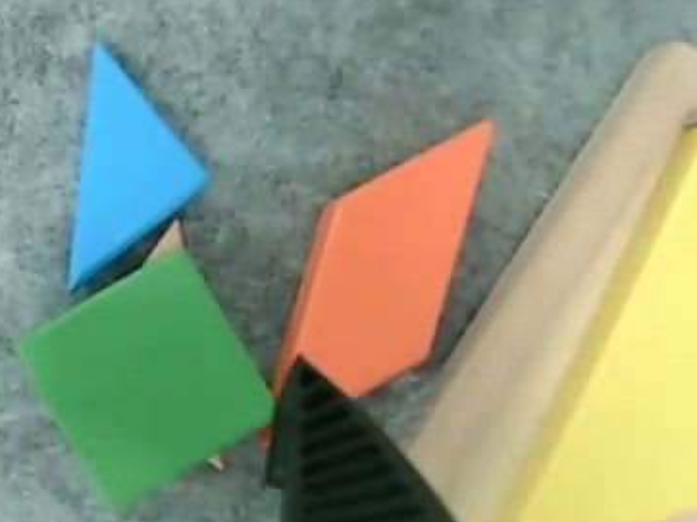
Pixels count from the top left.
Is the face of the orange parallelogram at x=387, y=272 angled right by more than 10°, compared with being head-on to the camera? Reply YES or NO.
YES
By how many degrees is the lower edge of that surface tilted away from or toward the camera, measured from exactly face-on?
Away from the camera by 1°
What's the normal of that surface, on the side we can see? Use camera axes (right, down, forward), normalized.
(0.32, 0.00, -0.95)
